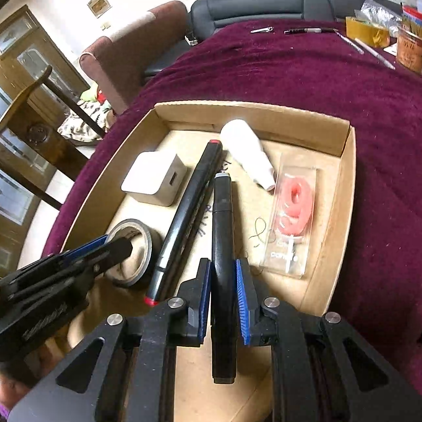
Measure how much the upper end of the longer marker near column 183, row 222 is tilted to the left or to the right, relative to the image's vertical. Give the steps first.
Ends: upper column 218, row 140; lower column 152, row 306
Result: Right by 22°

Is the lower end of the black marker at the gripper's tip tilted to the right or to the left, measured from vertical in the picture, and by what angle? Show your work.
Ends: lower column 225, row 384; upper column 221, row 173
Result: Right by 1°

